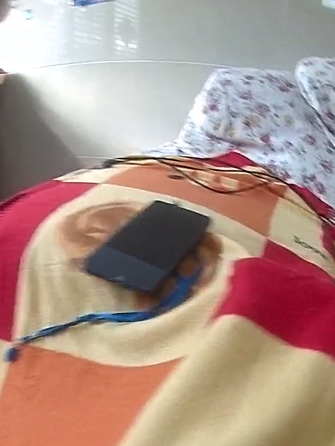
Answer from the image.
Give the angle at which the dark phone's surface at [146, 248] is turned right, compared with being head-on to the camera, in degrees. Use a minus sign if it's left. 6
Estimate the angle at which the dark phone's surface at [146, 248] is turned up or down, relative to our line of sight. 54 degrees up
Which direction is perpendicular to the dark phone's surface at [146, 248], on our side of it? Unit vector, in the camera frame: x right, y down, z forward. x=0.10, y=-0.84, z=-0.53
